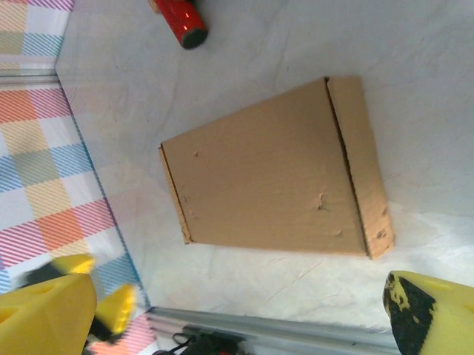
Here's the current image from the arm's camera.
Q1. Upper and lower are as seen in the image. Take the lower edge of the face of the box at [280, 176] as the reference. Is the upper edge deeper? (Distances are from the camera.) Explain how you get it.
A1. Normal (right, down, forward): (-0.68, 0.28, -0.68)
Result: no

